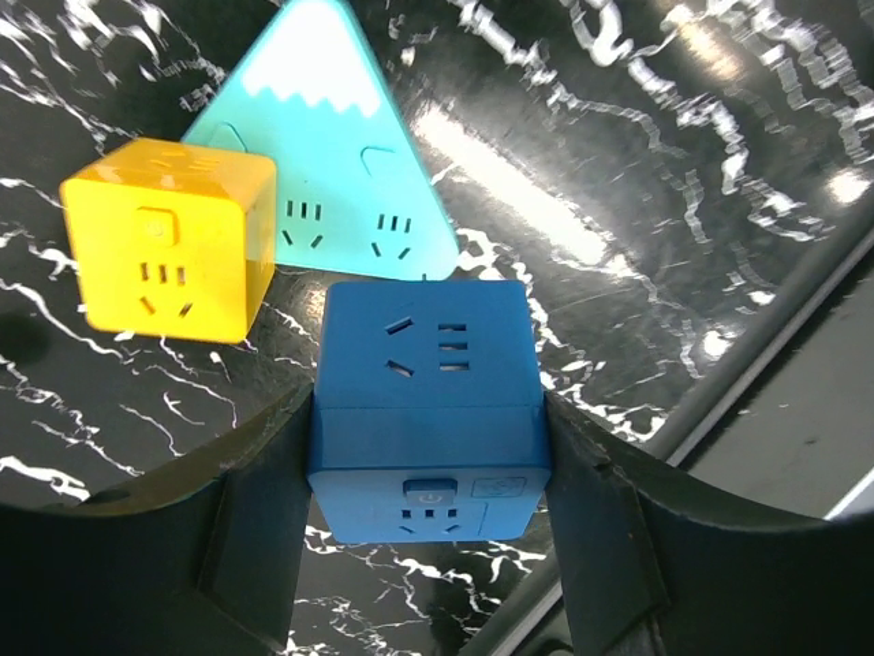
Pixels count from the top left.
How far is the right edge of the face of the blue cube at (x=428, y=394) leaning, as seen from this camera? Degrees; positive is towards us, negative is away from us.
-1

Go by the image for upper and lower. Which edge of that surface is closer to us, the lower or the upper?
the lower edge

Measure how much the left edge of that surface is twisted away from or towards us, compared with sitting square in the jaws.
1° towards us

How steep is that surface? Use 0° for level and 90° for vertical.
56°

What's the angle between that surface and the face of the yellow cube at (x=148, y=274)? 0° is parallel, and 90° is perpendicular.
69°

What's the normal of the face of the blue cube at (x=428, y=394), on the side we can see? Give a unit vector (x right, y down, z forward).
x=0.03, y=-0.61, z=-0.79

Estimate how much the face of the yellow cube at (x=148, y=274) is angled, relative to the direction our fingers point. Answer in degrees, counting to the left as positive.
-5

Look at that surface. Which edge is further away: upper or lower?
the lower edge

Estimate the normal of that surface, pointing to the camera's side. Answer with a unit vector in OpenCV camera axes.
x=0.08, y=0.52, z=-0.85

